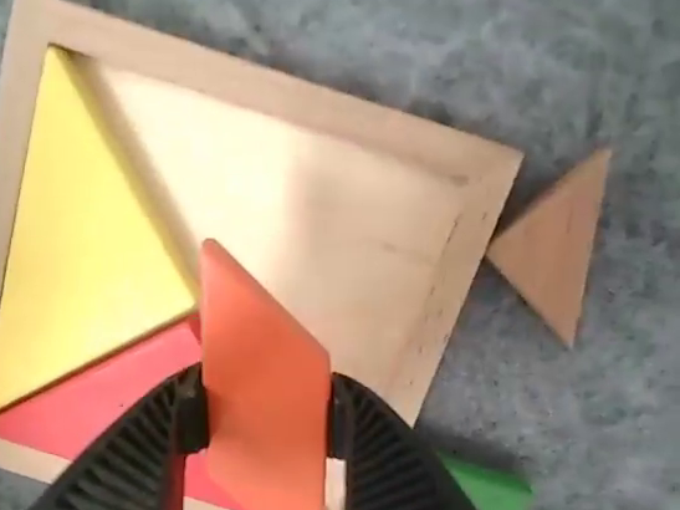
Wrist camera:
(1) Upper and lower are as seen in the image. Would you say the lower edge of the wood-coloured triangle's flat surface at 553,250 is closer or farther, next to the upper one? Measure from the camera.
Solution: farther
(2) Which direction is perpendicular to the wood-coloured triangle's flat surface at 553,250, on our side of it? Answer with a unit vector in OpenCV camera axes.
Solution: x=-0.06, y=0.23, z=-0.97
